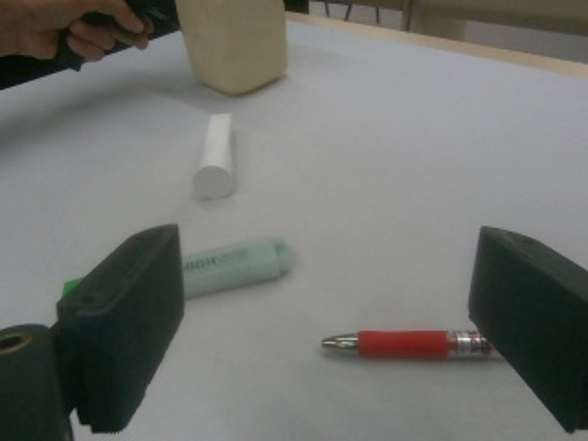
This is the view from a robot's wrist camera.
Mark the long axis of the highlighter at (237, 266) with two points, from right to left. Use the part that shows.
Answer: (292, 254) and (180, 278)
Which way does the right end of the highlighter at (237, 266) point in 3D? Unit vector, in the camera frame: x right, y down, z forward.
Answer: [0.97, -0.20, 0.13]
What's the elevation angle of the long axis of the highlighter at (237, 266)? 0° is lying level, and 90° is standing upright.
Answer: 0 degrees
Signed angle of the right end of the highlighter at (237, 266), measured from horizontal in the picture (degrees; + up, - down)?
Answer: 12
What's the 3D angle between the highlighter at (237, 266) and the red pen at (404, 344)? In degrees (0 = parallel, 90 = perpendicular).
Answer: 17 degrees
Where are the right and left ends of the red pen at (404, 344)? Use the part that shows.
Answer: (495, 345) and (322, 343)
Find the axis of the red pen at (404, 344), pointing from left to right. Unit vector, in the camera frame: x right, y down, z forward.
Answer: [1.00, -0.02, -0.10]
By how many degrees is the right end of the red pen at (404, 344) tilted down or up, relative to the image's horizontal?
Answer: 1 degree down
